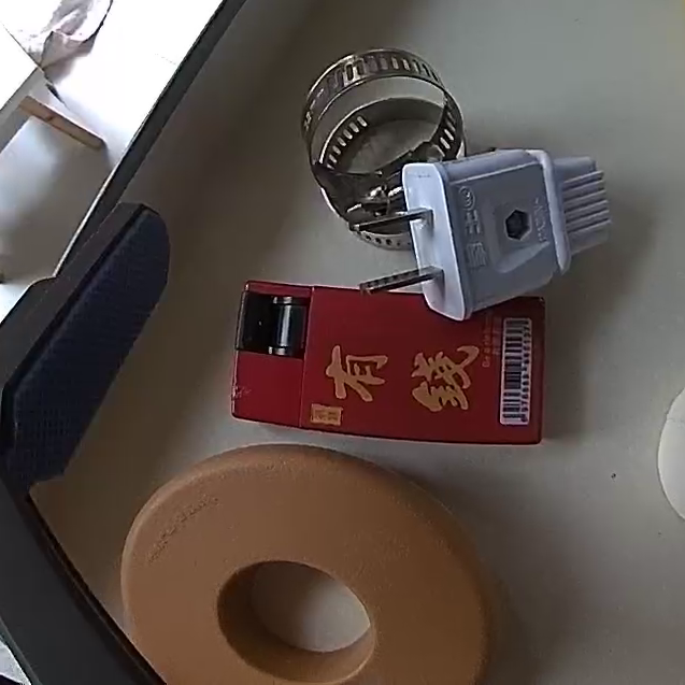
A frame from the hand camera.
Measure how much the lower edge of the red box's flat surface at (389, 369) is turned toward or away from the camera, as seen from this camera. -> 1 degree toward the camera
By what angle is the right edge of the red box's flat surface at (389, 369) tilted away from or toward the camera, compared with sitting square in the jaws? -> 4 degrees toward the camera
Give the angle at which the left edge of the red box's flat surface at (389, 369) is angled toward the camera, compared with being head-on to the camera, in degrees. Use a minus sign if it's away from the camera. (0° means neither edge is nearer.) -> -7
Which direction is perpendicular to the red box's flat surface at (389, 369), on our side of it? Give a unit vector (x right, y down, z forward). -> [-0.19, -0.07, -0.98]
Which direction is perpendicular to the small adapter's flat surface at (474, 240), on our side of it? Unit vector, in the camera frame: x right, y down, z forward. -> [0.35, 0.24, -0.90]
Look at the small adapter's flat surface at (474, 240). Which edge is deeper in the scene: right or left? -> The right edge
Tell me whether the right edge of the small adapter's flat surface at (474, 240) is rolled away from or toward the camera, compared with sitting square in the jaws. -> Away from the camera
